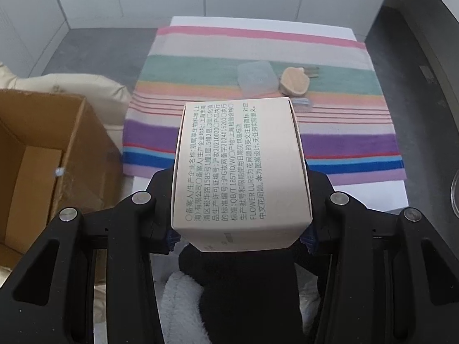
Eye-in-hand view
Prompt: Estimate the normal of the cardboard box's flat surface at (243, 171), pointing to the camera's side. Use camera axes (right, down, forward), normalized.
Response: (-0.05, -0.41, -0.91)

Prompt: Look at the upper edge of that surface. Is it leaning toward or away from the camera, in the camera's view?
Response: Away.

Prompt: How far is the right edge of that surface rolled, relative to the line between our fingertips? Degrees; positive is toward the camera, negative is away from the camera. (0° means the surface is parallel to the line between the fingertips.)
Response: 2

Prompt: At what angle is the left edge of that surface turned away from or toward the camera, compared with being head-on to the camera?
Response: 0°.

